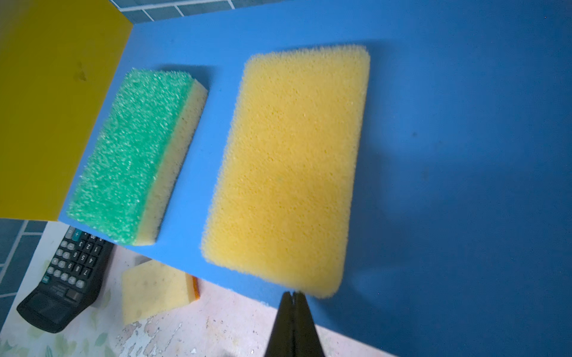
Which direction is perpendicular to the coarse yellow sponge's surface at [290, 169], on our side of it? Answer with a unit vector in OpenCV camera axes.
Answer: x=-0.32, y=-0.25, z=-0.92
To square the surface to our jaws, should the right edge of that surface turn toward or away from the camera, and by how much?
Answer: turn it away from the camera by 18 degrees
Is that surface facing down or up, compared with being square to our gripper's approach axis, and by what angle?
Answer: up by 40 degrees
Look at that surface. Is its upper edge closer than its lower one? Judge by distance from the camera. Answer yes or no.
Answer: no
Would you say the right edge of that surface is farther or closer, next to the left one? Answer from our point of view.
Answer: closer
